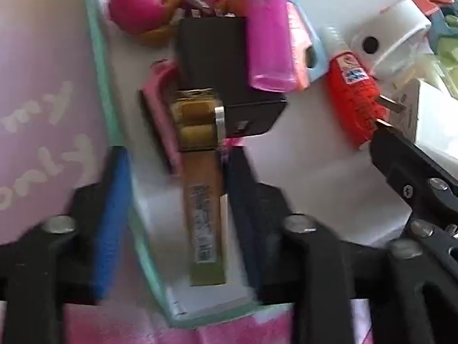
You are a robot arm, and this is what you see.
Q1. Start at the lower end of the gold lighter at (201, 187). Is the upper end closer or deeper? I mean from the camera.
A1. Closer.

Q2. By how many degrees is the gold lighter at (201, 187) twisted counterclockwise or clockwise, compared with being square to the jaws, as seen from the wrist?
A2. Counterclockwise by 5 deg.

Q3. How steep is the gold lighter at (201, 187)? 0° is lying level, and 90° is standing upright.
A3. 38 deg.

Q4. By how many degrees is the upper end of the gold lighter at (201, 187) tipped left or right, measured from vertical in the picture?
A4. Left by 3 deg.

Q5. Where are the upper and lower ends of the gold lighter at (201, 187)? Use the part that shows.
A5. (195, 89) and (207, 285)

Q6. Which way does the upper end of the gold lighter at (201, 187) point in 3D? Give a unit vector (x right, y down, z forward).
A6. (-0.04, -0.92, -0.38)

